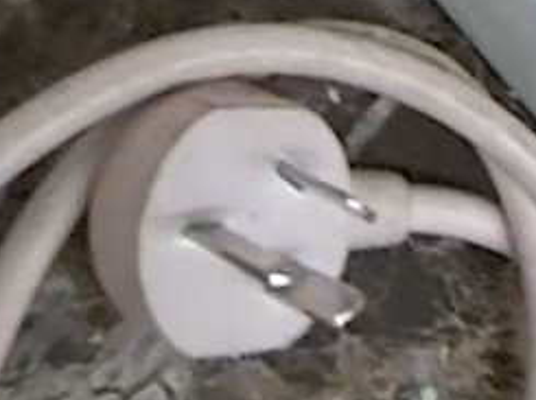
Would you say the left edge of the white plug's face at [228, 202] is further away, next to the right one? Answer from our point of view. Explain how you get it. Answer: Normal (right, down, forward): (0.52, 0.21, -0.83)
Result: no
